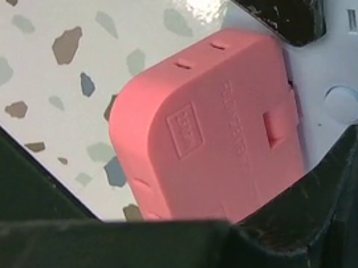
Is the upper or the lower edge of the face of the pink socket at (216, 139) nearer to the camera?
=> The upper edge
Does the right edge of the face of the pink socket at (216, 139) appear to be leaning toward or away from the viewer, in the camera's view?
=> Away from the viewer
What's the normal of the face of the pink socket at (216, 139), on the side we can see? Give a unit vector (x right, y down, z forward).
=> [0.65, 0.23, -0.73]
